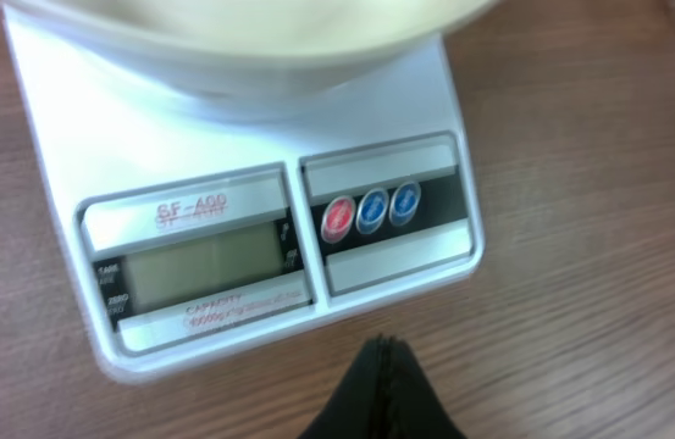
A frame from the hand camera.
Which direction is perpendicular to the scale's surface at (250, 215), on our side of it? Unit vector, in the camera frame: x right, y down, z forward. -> [0.21, 0.01, -0.98]
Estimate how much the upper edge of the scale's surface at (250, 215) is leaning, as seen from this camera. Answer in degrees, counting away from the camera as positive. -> 0
